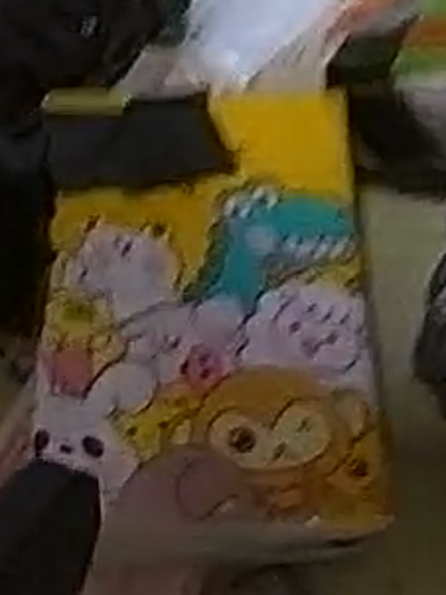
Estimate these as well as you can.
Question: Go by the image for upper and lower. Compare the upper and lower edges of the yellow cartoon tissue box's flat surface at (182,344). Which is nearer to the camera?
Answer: lower

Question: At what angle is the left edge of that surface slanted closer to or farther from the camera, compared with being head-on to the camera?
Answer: 2° farther

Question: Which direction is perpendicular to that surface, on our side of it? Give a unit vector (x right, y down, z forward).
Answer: x=0.00, y=-0.39, z=-0.92

